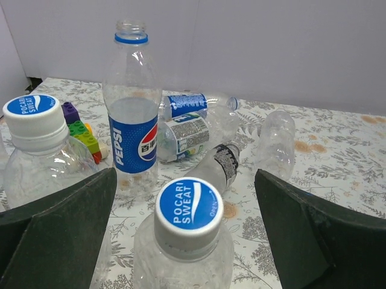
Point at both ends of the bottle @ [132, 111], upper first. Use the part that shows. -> [130, 20] and [134, 194]
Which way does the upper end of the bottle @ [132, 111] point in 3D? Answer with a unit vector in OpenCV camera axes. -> x=0.12, y=-0.84, z=-0.54
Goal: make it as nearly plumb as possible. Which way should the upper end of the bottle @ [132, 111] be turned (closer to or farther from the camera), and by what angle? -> Turn it closer to the camera by 7°
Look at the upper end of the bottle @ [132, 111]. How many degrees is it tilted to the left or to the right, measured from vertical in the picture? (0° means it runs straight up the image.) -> Left by 1°
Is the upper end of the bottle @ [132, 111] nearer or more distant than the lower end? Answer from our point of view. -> Nearer
